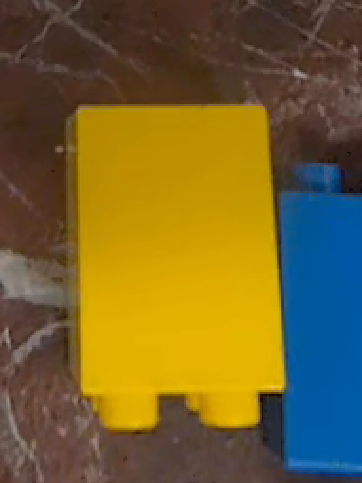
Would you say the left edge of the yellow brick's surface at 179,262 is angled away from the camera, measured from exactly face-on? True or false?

false

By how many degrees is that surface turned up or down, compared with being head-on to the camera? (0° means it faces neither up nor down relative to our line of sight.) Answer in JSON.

{"direction": "down", "degrees": 2}

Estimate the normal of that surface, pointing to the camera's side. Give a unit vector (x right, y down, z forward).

(0.14, 0.03, -0.99)

